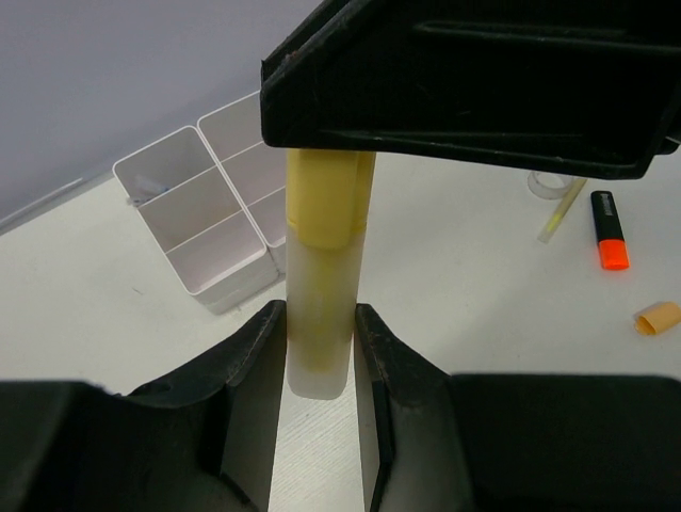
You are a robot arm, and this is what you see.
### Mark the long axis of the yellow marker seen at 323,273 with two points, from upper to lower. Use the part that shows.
330,150 and 316,398

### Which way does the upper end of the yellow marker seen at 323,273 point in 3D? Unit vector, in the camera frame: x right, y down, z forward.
(0.07, -0.82, -0.57)

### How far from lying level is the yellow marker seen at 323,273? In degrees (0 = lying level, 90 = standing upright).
61 degrees.

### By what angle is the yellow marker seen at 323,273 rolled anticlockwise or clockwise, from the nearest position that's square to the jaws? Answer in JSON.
{"direction": "clockwise", "degrees": 4}

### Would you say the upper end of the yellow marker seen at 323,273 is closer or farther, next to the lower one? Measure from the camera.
Closer.

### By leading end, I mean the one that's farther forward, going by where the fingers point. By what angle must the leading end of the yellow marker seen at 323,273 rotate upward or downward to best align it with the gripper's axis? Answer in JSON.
{"turn": "down", "degrees": 75}

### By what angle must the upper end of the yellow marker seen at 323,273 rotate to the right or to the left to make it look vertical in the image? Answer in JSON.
{"turn": "left", "degrees": 3}

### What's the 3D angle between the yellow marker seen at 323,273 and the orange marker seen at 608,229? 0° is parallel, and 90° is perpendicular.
62 degrees.

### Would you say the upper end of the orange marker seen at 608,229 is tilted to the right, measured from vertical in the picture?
No.

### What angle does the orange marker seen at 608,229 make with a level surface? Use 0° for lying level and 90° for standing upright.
1 degree.

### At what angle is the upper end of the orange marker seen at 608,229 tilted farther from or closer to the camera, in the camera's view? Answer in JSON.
{"direction": "farther", "degrees": 29}

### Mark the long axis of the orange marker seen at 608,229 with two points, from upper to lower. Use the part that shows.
599,190 and 616,269

